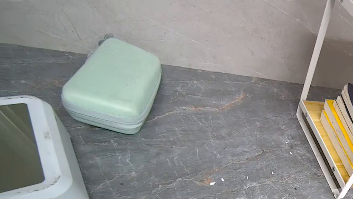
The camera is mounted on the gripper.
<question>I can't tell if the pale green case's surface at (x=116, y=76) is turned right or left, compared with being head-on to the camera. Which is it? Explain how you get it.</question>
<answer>Normal (right, down, forward): x=0.18, y=-0.82, z=-0.54
Result: right</answer>
